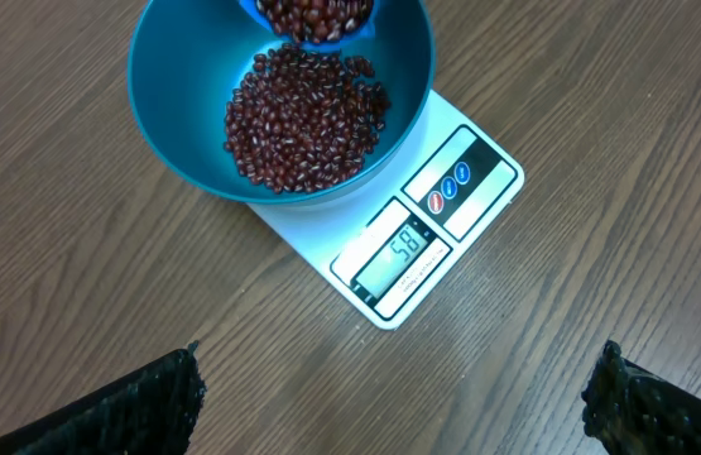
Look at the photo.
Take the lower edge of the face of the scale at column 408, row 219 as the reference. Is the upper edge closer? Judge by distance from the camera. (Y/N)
N
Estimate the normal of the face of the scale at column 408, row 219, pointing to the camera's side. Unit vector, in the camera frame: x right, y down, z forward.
(-0.08, -0.13, -0.99)
